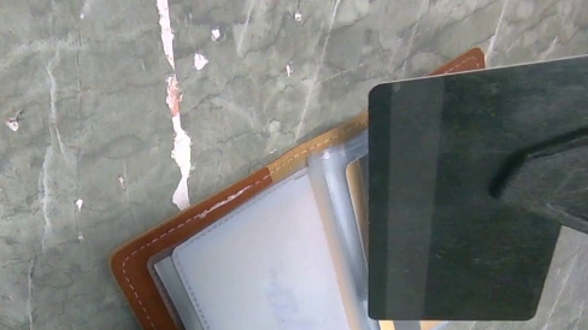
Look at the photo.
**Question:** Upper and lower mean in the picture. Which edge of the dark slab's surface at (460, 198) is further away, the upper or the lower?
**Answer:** Lower

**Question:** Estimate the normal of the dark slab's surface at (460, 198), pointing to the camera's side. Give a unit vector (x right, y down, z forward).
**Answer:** x=-0.07, y=0.38, z=-0.92

